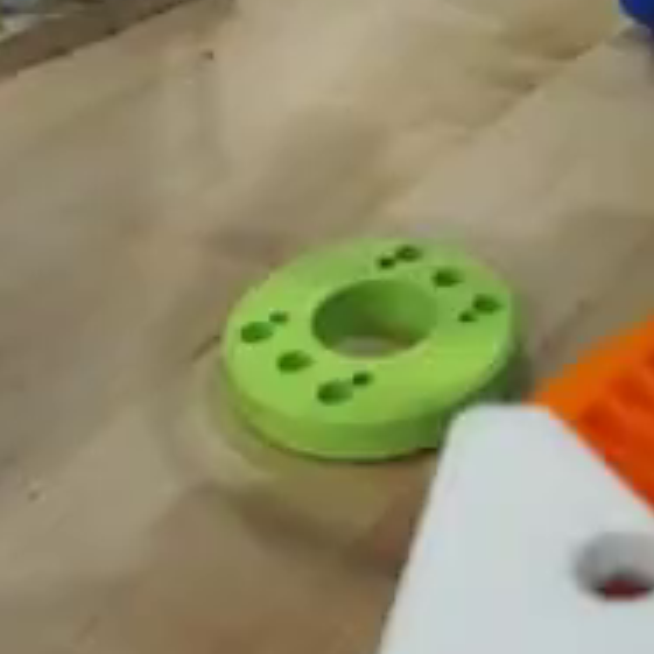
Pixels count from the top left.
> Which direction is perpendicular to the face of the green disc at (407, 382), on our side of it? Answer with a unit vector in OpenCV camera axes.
x=-0.12, y=-0.76, z=-0.64
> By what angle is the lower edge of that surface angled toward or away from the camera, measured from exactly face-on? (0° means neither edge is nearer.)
47° toward
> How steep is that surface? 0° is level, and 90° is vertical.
0°
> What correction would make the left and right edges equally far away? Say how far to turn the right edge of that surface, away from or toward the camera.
turn it 8° away from the camera
